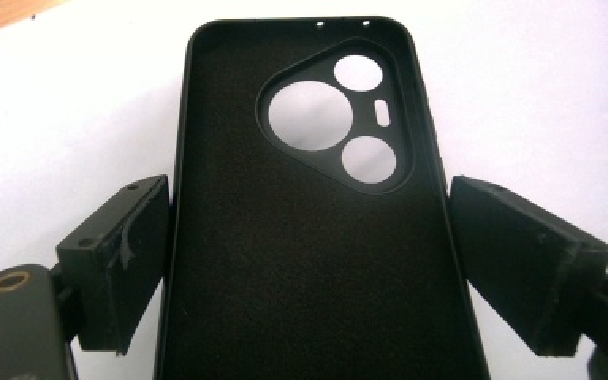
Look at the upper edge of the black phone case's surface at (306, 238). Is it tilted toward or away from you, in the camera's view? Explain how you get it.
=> Normal (right, down, forward): x=0.07, y=-0.38, z=-0.92
Result: away
